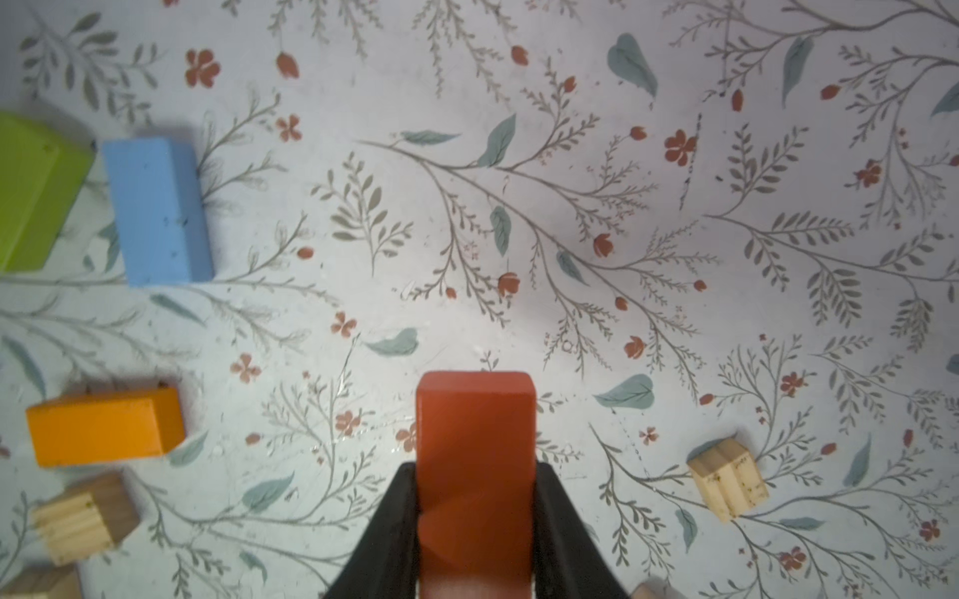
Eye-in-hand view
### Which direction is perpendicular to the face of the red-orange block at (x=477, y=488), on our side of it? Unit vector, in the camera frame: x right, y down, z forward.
(0.02, 0.16, -0.99)

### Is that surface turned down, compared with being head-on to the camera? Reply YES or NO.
YES

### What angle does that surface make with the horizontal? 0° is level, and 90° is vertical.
3 degrees

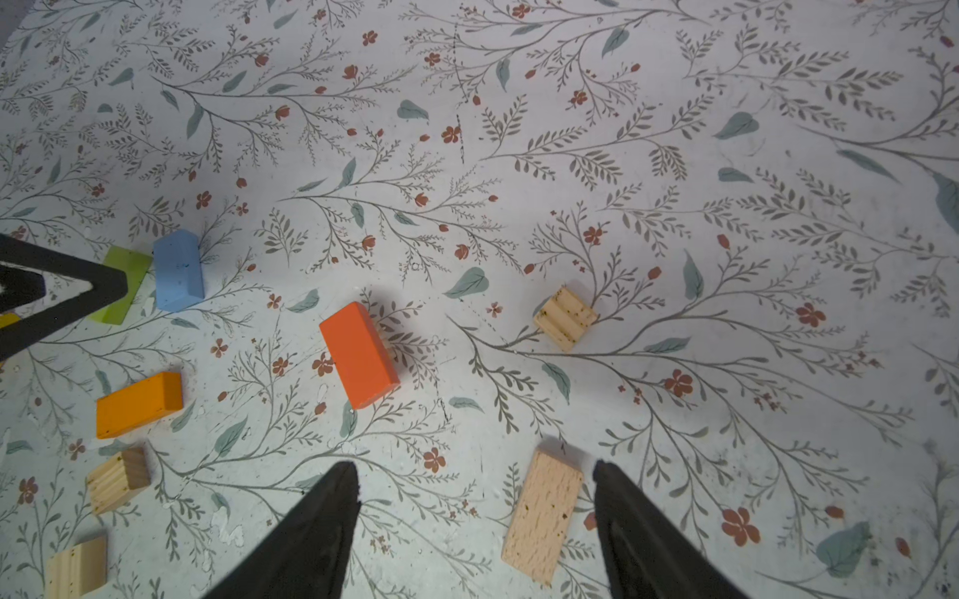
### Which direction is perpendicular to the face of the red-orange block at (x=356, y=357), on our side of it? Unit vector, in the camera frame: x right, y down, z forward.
(-0.15, -0.24, -0.96)

